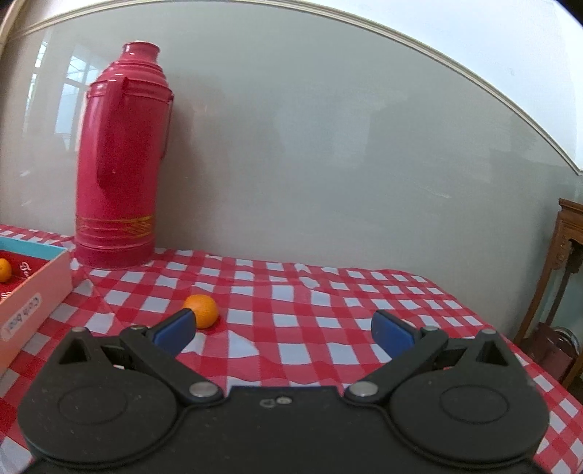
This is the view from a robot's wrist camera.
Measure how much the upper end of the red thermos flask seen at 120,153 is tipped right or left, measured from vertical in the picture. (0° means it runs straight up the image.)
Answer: 6 deg right.
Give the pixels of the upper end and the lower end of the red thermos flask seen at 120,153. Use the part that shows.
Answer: 142,41 and 119,268
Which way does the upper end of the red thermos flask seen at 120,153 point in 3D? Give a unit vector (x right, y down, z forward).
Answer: [0.19, -0.94, -0.29]
